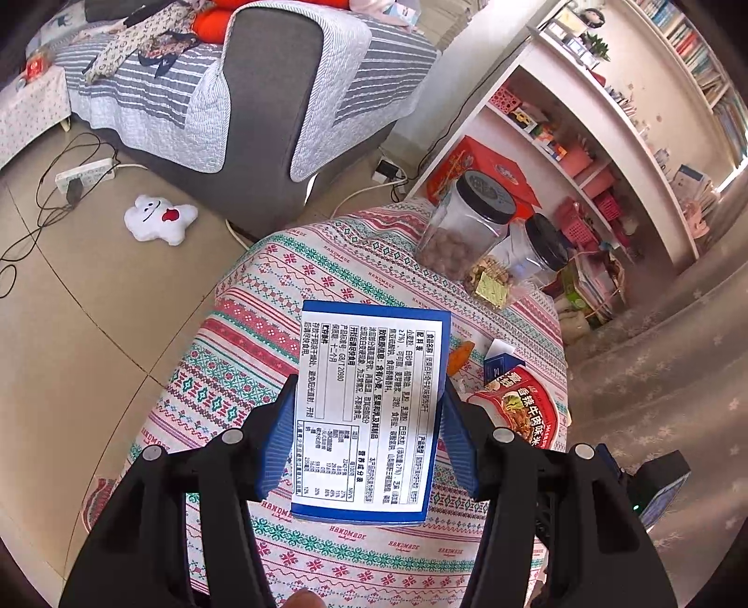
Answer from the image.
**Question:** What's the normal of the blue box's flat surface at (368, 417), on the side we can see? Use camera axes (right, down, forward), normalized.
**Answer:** x=0.10, y=-0.20, z=-0.98

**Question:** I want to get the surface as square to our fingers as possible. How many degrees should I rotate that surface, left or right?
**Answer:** Turn it 4 degrees left

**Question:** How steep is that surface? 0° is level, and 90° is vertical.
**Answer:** 27 degrees

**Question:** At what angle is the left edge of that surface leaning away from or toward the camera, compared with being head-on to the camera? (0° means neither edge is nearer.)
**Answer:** 4 degrees toward the camera

